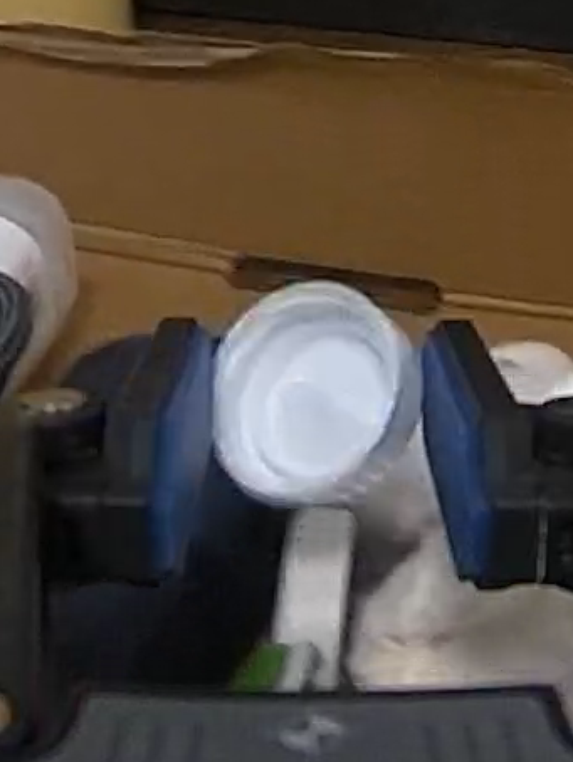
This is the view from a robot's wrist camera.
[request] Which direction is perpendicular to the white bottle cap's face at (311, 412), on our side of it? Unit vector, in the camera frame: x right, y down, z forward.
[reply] x=-0.19, y=-0.26, z=-0.95
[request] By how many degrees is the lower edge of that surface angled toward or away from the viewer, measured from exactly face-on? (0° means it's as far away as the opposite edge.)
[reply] toward by 14°
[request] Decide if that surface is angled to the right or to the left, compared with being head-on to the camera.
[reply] left
